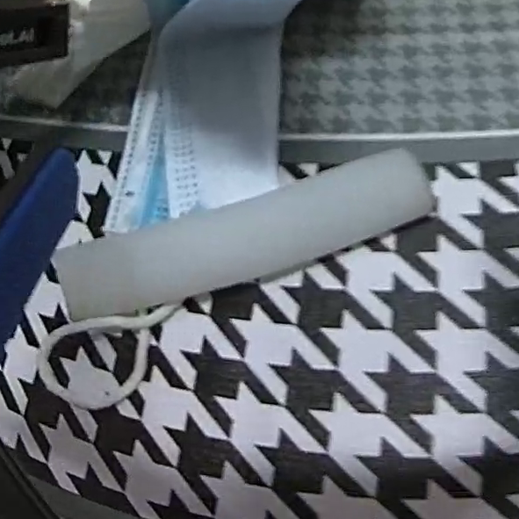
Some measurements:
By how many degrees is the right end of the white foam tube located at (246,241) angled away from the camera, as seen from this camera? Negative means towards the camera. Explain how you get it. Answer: Ends: right (426,173); left (61,290)
Axis, left to right (right, down, forward): x=0.94, y=-0.33, z=-0.09
Result: -7
